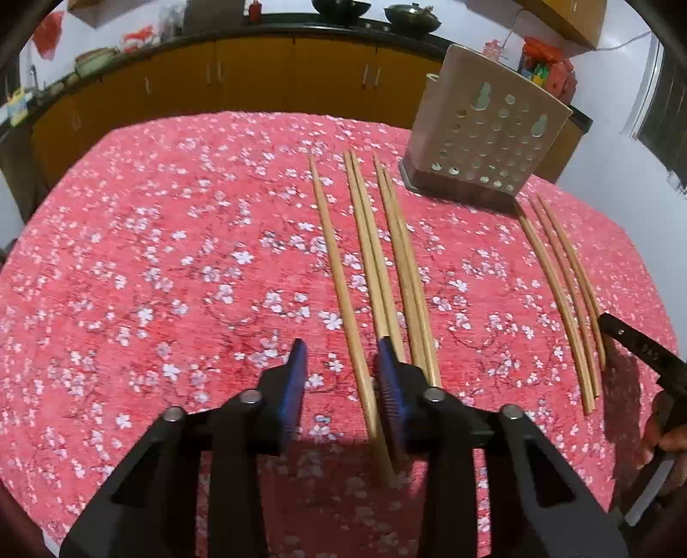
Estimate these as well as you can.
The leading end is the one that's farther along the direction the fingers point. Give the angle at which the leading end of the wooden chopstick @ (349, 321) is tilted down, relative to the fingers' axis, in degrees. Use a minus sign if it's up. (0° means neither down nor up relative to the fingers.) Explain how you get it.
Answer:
Ends: upper (310, 154); lower (388, 484)
Axis, lower to upper (right, down, forward): x=-0.20, y=-0.81, z=0.55
Fingers: x=-0.01, y=-0.27, z=0.96
Result: -40
